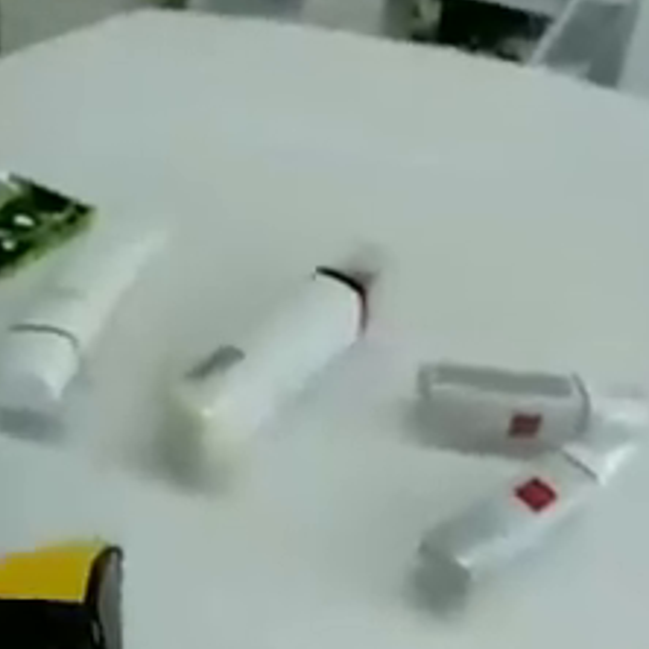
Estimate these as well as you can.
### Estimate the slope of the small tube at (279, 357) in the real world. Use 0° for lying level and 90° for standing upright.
0°

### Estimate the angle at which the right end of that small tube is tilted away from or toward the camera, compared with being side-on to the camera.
away by 40°

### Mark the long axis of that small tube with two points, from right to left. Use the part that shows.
(387, 262) and (171, 451)

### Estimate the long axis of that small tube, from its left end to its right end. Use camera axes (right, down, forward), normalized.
(0.55, -0.49, 0.68)

